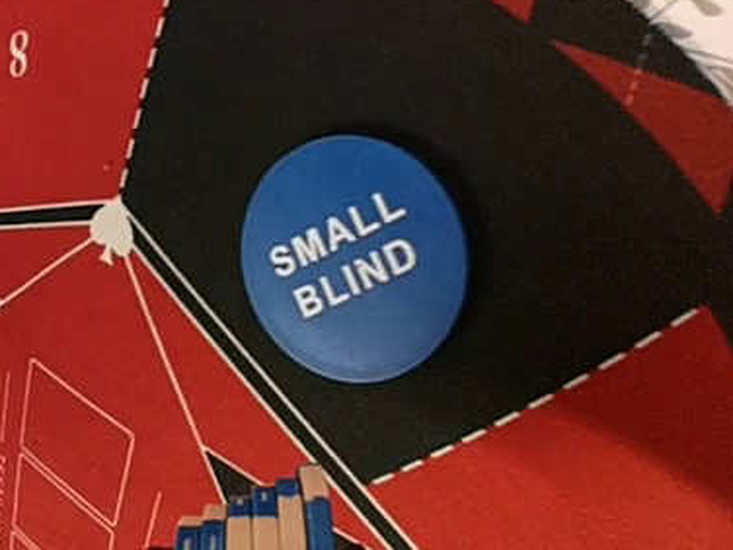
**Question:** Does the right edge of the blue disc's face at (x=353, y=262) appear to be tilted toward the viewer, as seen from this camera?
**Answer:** Yes.

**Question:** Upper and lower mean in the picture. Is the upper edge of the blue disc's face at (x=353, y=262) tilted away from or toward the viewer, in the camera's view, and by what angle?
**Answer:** Toward the viewer by 7°.

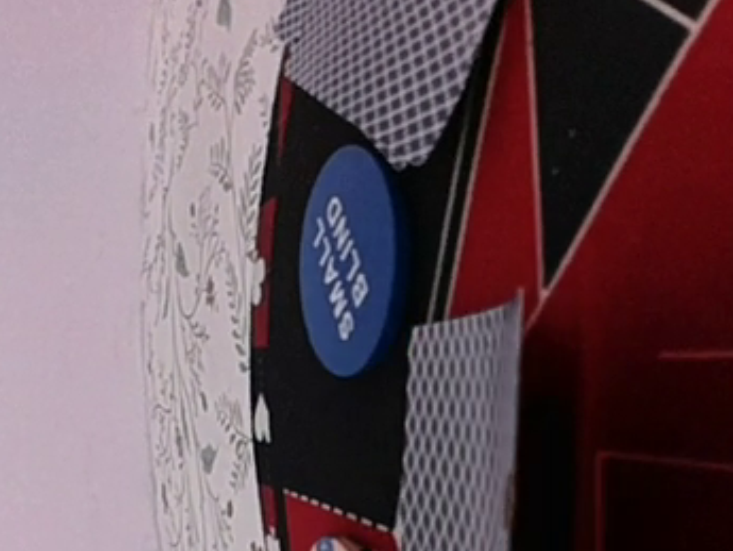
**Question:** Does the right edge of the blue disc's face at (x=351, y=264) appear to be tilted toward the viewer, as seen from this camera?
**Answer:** Yes.

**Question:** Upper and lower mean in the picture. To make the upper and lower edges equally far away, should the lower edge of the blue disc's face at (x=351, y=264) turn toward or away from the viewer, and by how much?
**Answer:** Turn it away from the viewer by 4°.

